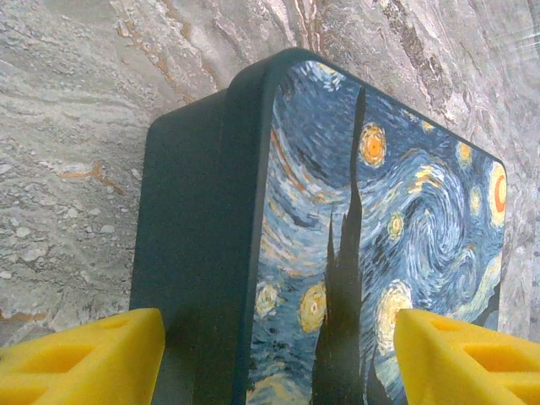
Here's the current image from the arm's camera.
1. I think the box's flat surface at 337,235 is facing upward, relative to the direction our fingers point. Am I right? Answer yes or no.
Yes.
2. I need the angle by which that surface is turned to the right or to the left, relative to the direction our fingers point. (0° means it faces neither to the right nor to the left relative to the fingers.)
Right by 43°.
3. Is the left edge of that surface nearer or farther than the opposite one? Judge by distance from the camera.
Nearer.
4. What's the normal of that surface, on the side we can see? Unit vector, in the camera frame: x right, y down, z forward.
[0.64, 0.03, -0.77]
